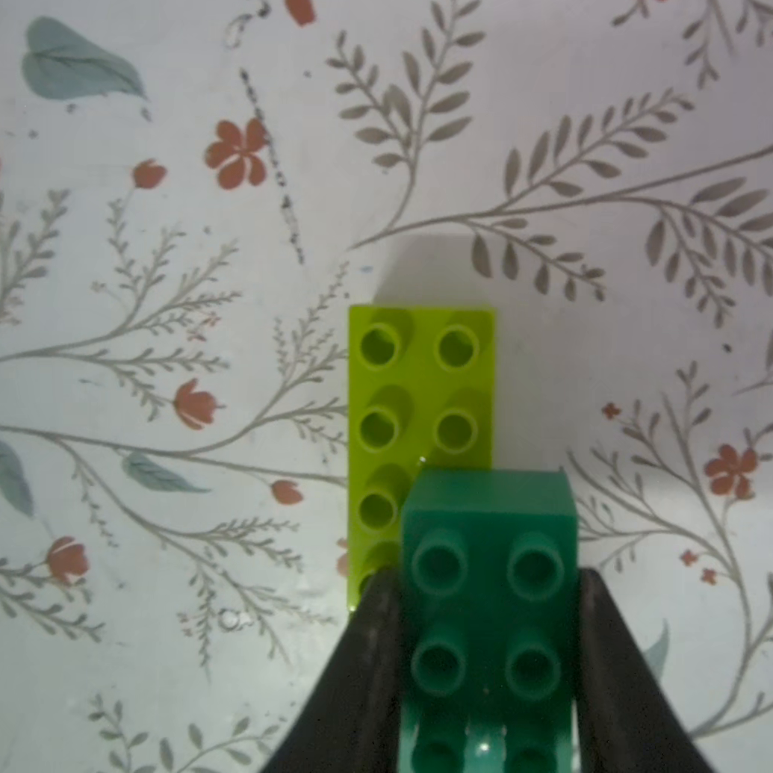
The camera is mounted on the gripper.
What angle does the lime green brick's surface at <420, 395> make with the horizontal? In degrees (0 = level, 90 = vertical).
4°
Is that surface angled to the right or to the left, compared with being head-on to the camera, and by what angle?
Left by 9°
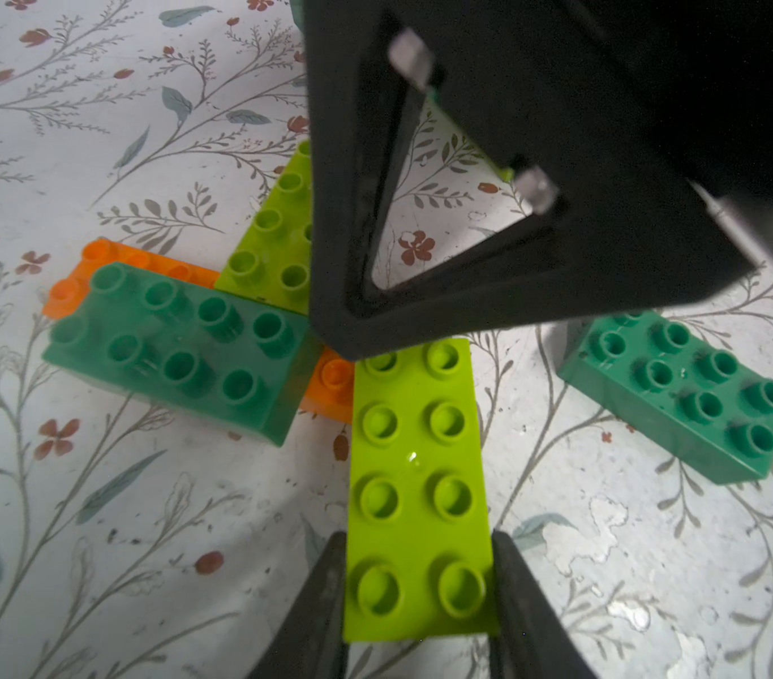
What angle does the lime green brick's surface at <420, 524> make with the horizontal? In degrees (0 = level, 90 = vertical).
6°
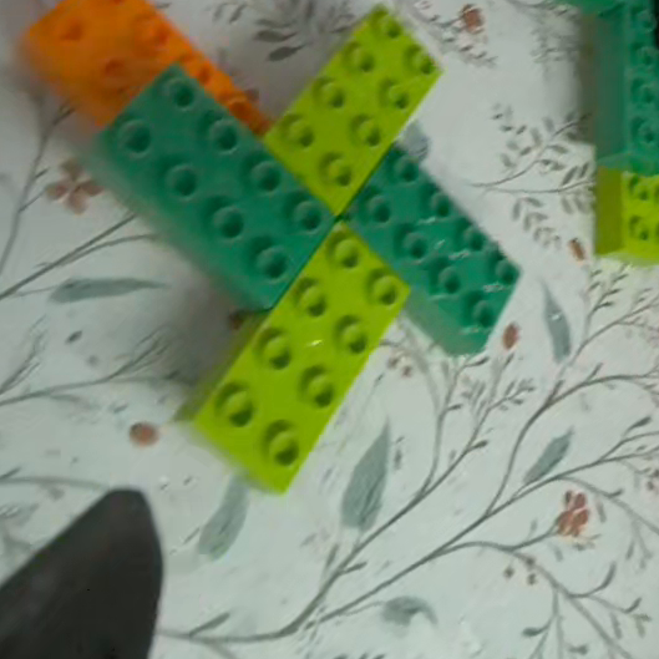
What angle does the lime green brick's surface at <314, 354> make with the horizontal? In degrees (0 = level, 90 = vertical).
2°
